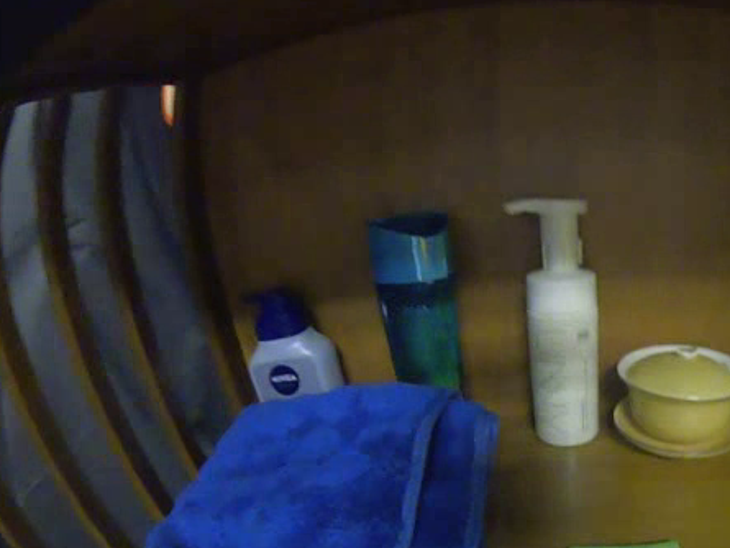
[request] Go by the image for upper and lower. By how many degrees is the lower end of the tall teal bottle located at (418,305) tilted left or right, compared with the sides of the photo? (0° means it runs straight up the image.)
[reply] 10° right.
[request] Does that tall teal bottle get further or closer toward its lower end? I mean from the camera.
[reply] Further.
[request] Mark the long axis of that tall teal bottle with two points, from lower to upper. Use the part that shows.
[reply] (435,397) and (404,214)
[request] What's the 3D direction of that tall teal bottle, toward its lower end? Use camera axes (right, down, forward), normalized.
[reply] (0.20, 0.93, 0.32)
